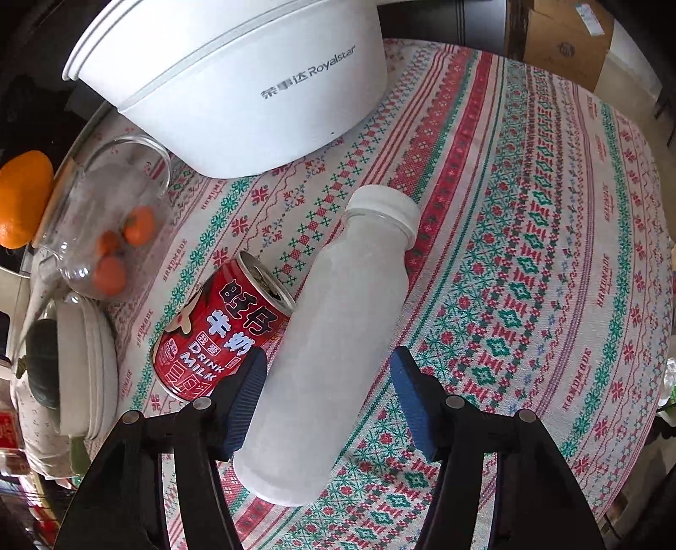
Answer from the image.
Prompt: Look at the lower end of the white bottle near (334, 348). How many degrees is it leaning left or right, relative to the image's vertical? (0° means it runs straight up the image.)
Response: 22 degrees left.

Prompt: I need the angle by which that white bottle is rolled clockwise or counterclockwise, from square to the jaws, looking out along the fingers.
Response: 23 degrees clockwise.

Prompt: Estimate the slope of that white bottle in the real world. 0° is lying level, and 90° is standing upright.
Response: 2 degrees.

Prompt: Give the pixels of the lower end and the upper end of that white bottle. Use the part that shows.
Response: (268, 502) and (393, 188)

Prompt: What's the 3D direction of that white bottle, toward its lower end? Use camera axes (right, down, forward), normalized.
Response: (-0.36, 0.91, -0.21)

